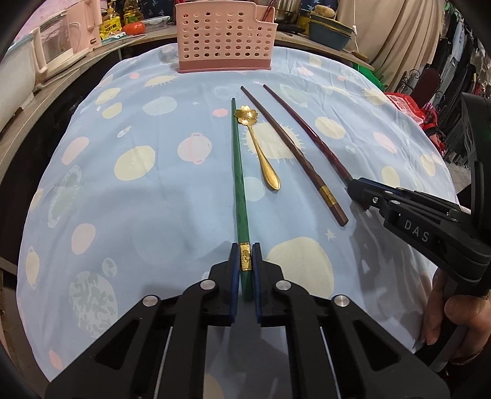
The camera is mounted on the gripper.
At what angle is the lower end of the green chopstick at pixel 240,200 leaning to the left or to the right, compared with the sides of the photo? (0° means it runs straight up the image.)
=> Right by 5 degrees.
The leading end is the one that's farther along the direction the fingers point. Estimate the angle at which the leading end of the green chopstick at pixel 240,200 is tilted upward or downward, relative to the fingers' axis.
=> Up by 41 degrees.
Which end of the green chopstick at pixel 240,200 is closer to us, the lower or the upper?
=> Lower.
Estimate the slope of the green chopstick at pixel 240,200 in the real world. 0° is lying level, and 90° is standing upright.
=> 2 degrees.
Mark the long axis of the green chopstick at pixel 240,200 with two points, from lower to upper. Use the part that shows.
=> 249,301 and 233,98
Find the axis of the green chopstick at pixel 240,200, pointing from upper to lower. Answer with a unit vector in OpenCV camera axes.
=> (0.08, 0.84, -0.54)
